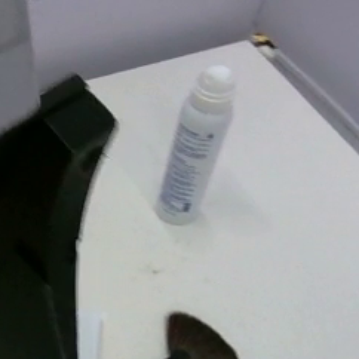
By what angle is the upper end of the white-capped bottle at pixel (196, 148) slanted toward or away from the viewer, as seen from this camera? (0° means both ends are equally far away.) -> 36 degrees toward the viewer
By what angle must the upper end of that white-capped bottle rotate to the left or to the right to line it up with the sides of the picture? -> turn it 19 degrees to the left
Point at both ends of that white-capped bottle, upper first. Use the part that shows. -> (224, 66) and (171, 223)
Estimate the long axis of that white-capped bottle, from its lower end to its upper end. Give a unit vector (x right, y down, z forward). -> [0.22, -0.75, -0.62]
